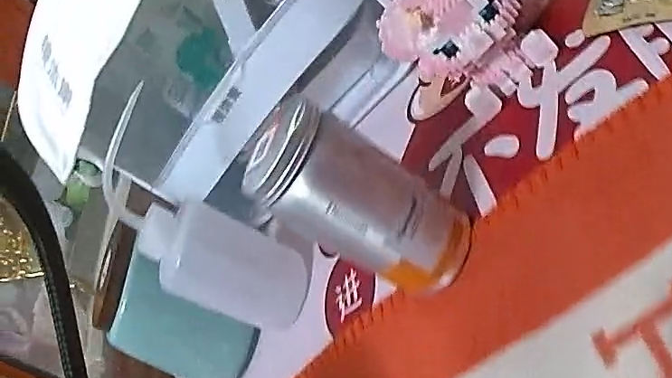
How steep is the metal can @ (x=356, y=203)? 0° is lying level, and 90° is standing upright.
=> 82°.
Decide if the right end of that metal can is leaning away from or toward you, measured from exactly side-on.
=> Away from me.
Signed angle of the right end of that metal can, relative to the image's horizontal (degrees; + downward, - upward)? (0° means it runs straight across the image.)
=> 34
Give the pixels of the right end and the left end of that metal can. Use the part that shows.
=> (x=459, y=268) and (x=258, y=134)
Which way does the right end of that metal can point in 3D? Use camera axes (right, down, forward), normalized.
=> [0.80, 0.50, 0.34]
